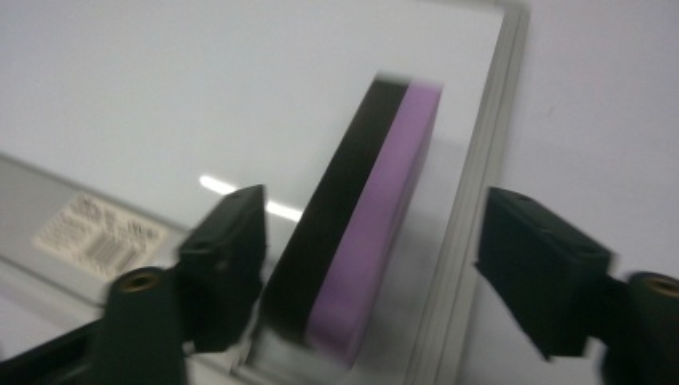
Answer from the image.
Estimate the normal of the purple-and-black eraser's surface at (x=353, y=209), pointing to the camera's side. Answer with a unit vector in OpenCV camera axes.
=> [-0.04, -0.53, -0.85]
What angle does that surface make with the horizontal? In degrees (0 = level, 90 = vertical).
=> 1°
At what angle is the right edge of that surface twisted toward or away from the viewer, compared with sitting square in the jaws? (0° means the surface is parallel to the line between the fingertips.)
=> 3° toward
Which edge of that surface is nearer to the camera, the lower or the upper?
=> lower
